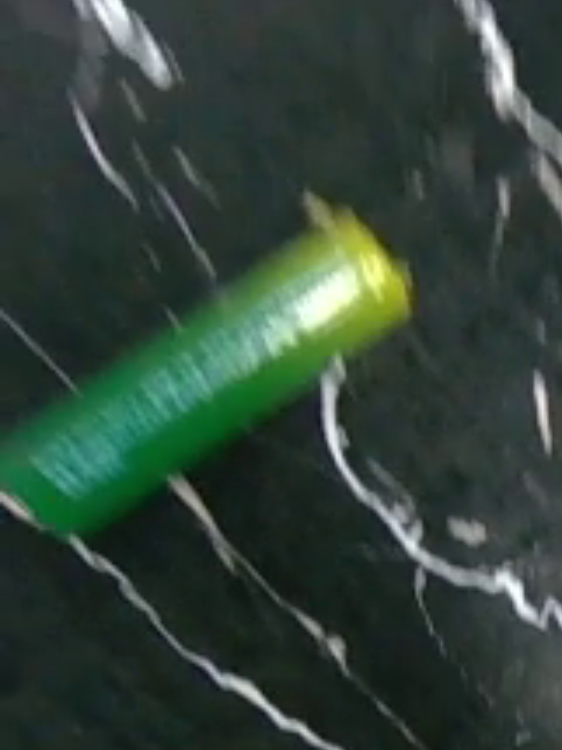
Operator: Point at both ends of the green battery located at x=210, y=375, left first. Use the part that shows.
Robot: x=19, y=509 and x=386, y=250
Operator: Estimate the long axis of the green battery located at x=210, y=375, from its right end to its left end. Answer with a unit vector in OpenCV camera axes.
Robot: [-0.77, 0.64, -0.02]
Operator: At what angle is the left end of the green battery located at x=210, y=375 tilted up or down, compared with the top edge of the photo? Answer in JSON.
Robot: {"direction": "down", "degrees": 35}
